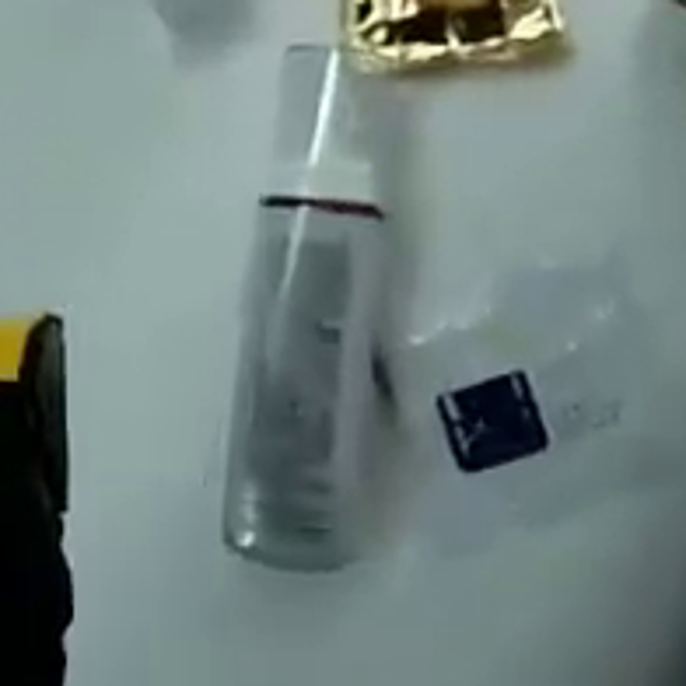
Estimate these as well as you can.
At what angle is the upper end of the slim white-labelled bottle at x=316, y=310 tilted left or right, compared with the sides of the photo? 5° right.
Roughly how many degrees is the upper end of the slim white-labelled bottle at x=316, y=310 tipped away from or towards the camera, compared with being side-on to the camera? 7° away.
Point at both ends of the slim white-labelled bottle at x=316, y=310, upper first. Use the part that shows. x=341, y=48 and x=295, y=569
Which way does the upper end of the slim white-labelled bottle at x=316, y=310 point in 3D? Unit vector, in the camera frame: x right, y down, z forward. [0.08, -0.99, 0.07]
